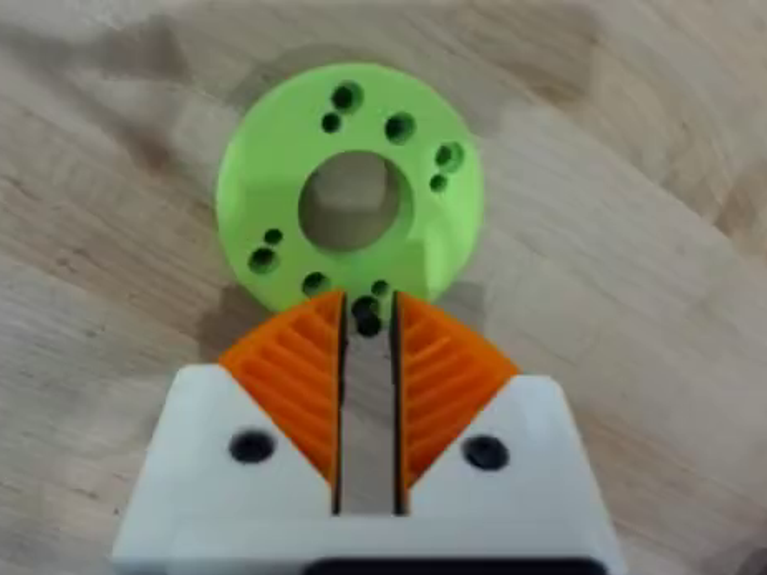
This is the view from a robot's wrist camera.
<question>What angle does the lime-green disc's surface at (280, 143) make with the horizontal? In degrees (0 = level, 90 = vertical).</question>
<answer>1 degree.</answer>
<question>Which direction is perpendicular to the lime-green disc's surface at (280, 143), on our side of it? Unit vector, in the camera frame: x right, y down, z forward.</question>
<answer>[0.23, 0.31, -0.92]</answer>
